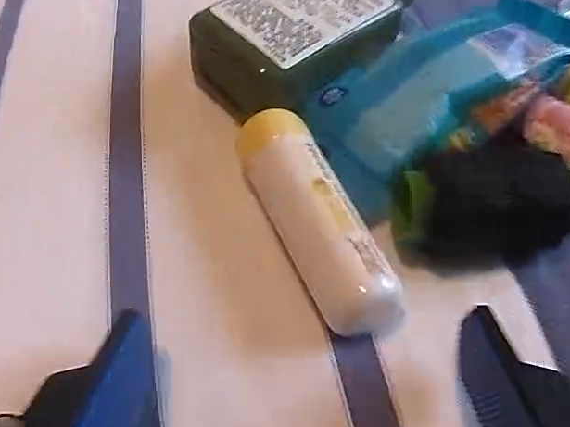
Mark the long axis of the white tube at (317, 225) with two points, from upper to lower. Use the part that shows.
(257, 113) and (377, 336)

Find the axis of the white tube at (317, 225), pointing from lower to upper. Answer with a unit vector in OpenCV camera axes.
(-0.39, -0.76, 0.52)

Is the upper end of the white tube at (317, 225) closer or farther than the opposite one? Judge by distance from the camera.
Farther

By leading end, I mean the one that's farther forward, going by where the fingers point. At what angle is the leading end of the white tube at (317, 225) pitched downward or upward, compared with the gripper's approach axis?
Up by 37 degrees

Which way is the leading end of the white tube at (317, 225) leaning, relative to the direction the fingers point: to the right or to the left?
Left

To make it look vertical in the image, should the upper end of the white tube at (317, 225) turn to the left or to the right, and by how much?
Turn it right by 28 degrees

